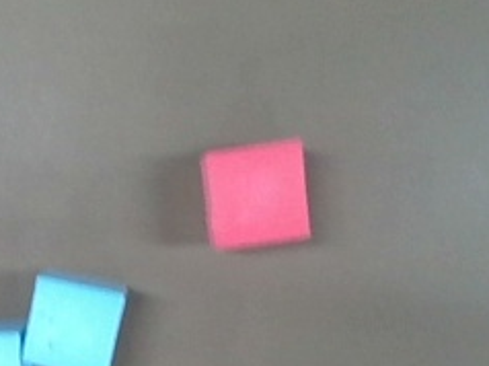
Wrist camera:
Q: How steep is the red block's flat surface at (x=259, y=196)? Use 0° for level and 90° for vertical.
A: 0°
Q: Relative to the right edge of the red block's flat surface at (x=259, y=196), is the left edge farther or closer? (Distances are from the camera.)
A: closer
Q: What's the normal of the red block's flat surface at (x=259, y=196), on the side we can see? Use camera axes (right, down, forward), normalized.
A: (0.12, -0.01, -0.99)
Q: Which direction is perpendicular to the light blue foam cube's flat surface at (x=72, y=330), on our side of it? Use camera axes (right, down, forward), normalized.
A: (0.11, -0.02, -0.99)
